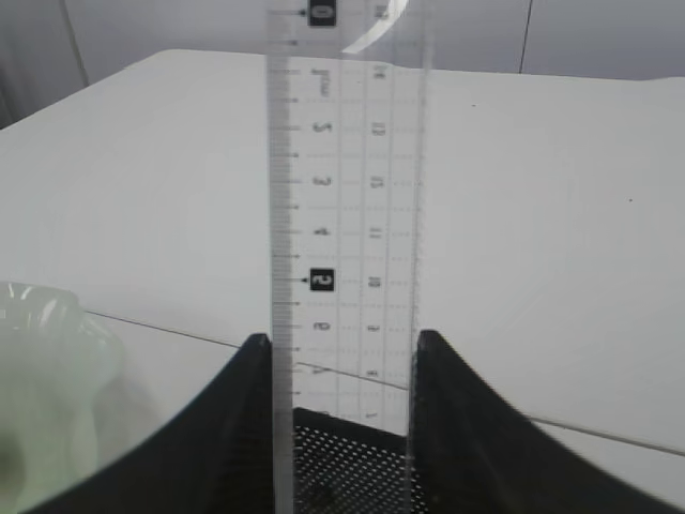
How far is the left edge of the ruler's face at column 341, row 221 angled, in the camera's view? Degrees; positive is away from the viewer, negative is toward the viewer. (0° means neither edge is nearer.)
0
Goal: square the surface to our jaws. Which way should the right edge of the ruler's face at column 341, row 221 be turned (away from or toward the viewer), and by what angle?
turn it 1° away from the viewer
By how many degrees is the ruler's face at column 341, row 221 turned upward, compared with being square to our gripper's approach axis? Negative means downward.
10
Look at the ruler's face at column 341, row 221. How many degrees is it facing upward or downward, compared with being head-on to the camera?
13° down
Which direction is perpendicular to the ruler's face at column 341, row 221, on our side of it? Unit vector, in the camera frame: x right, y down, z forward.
x=0.00, y=0.29, z=-0.96
